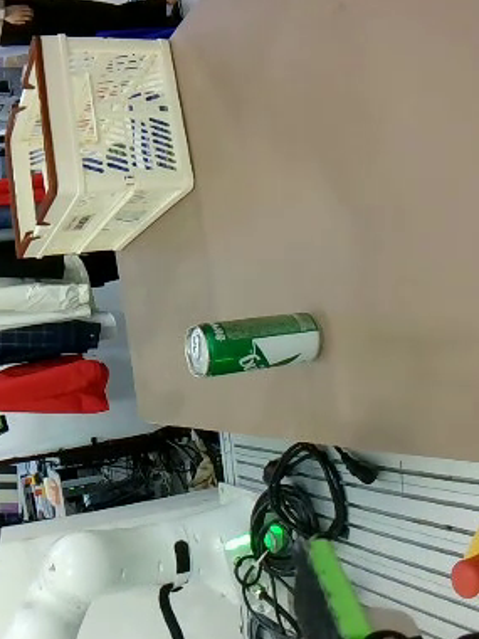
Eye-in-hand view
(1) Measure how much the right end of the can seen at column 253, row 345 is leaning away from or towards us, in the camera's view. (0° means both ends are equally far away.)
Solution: Away by 28°.
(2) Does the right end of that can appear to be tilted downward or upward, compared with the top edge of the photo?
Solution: Up.
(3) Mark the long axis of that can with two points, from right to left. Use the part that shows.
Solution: column 320, row 334 and column 186, row 356
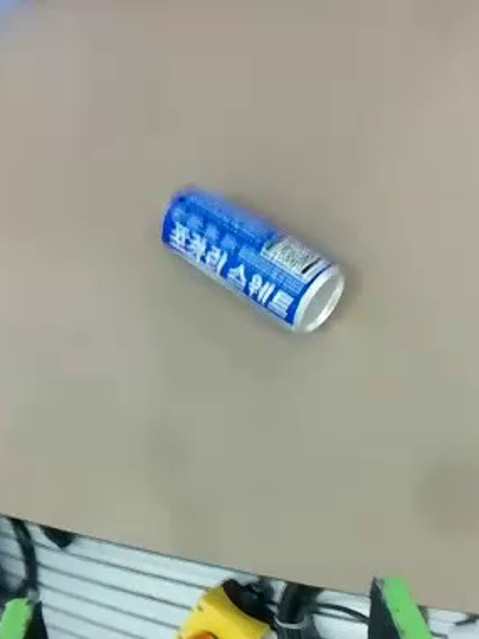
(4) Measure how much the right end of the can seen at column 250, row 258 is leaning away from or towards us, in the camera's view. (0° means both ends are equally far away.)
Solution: Towards by 29°.
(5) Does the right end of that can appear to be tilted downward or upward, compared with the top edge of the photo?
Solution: Down.
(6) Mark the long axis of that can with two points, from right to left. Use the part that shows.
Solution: column 333, row 310 and column 166, row 208
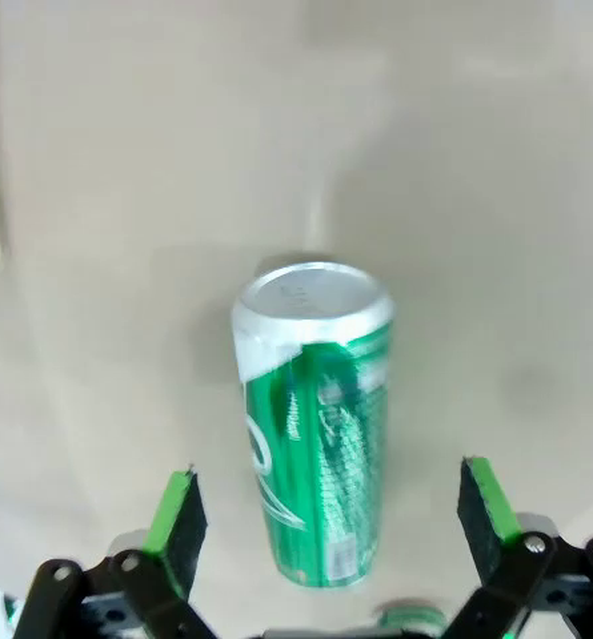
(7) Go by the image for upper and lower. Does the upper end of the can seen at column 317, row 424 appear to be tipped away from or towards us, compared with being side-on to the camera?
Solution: Towards.
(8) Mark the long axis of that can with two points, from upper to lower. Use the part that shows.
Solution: column 307, row 262 and column 328, row 586
